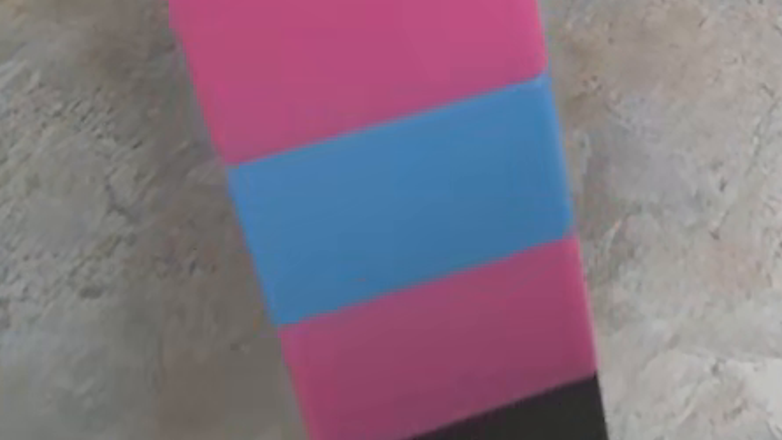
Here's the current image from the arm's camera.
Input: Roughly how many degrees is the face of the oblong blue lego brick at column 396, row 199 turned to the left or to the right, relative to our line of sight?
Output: to the right by 9°
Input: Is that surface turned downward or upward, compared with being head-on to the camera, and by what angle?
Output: downward by 37°
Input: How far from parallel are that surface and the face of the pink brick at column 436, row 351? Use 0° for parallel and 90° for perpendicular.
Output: 1°
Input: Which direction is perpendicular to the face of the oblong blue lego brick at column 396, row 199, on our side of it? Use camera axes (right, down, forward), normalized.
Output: (0.12, 0.61, -0.79)
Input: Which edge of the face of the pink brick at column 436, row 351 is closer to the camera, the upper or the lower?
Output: the upper edge
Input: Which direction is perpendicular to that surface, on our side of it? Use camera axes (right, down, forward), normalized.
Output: (0.13, 0.61, -0.78)
